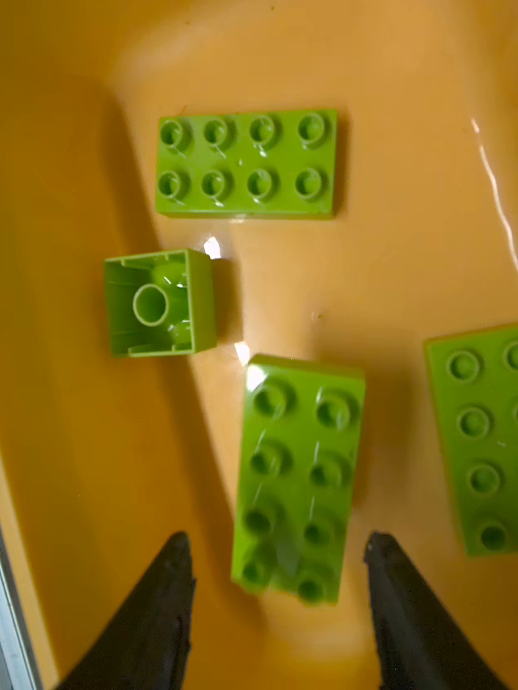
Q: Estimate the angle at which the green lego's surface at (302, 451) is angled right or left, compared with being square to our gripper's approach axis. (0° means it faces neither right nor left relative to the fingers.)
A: left by 10 deg
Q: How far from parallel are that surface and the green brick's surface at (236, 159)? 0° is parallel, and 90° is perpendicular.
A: 7 deg
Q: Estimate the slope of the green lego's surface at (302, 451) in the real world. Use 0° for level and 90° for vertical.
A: 4 deg
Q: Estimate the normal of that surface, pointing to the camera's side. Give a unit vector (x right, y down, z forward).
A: [-0.19, 0.06, -0.98]
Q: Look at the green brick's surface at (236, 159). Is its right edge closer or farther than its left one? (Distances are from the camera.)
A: closer
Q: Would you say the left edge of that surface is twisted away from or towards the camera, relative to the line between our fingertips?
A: away from the camera
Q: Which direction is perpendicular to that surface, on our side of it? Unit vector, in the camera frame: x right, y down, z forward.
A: [-0.22, 0.18, -0.96]
